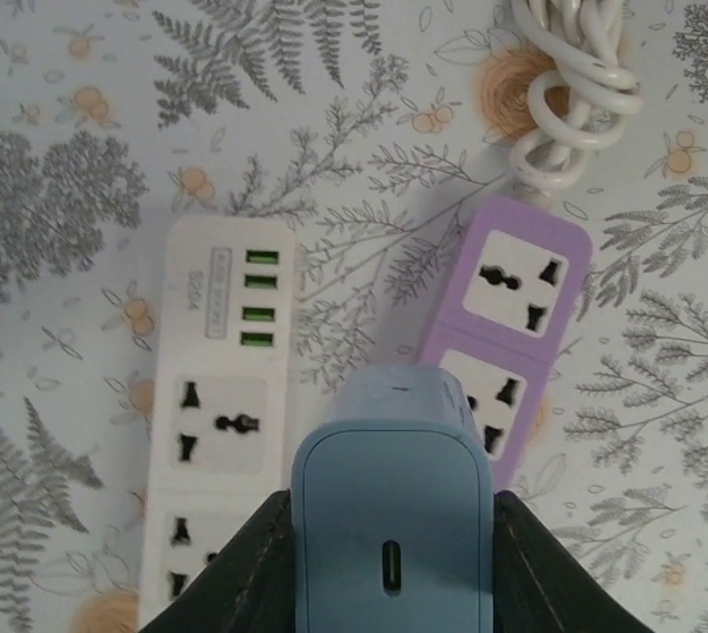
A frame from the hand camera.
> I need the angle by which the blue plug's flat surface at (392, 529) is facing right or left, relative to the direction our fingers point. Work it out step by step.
Normal (right, down, forward): x=-0.07, y=0.07, z=-0.99
Fingers: x=0.06, y=-0.42, z=0.90
Result: 0 deg
